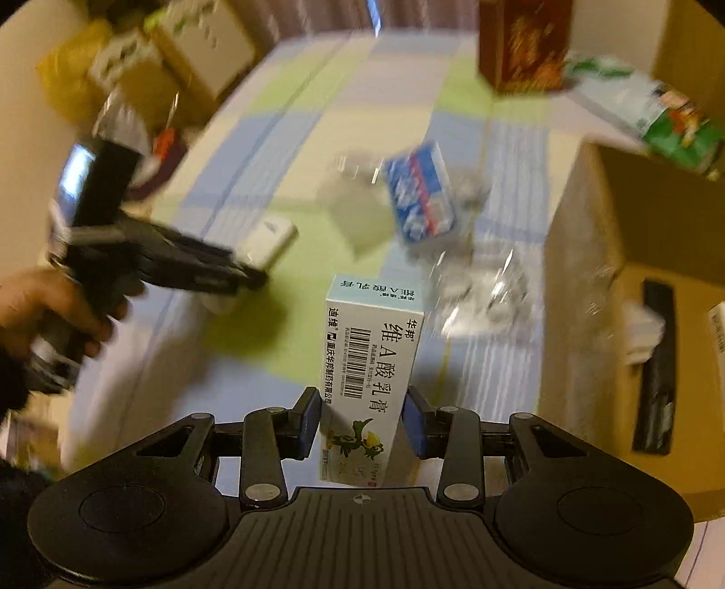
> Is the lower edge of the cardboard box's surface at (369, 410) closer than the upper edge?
No.
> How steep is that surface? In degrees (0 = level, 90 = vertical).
44°.
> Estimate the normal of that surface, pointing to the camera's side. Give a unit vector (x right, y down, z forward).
(-0.16, 0.34, -0.93)
